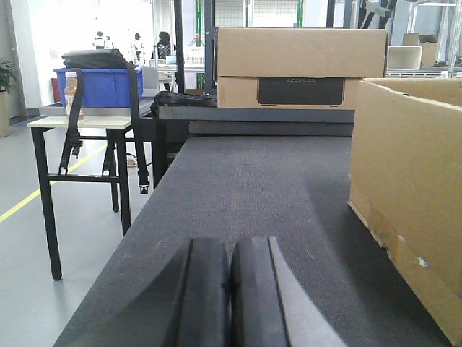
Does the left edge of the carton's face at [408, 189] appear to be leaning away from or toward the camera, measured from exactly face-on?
away
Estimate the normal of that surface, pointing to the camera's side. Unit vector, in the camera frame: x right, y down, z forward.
x=-1.00, y=0.04, z=0.04
